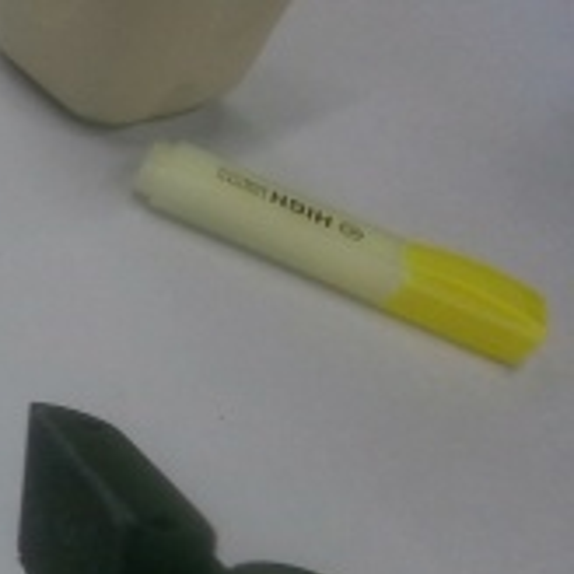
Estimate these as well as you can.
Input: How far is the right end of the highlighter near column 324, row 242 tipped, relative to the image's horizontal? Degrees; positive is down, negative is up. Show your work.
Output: Ends: right column 545, row 335; left column 144, row 165
Result: 23
